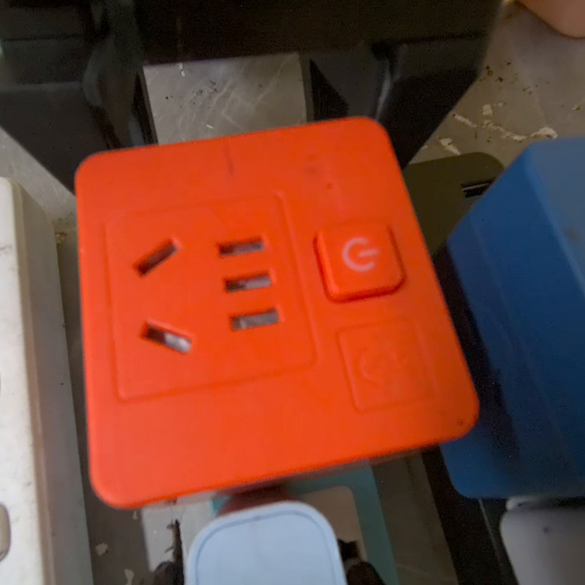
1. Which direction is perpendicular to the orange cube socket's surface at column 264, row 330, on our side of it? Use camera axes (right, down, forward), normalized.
[0.10, -0.44, -0.89]
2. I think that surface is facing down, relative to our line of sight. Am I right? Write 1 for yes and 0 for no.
0
